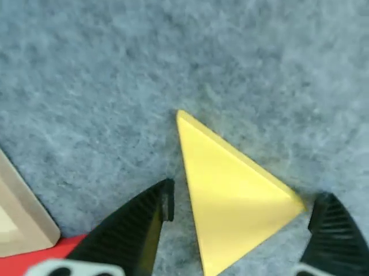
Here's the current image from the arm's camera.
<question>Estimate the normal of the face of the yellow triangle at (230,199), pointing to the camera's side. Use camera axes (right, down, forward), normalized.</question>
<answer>(-0.11, 0.42, -0.90)</answer>
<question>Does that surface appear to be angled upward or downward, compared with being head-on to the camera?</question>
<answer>downward</answer>
